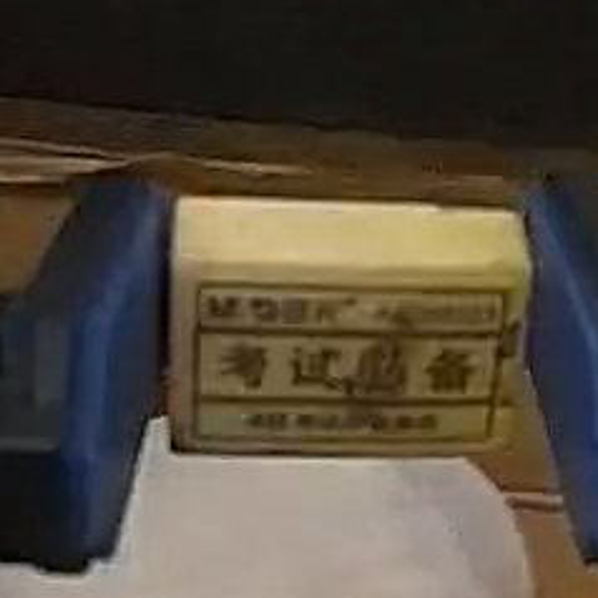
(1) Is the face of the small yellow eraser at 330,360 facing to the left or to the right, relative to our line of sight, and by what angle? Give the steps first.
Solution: Normal (right, down, forward): [0.03, 0.54, -0.84]
Result: 3 degrees right.
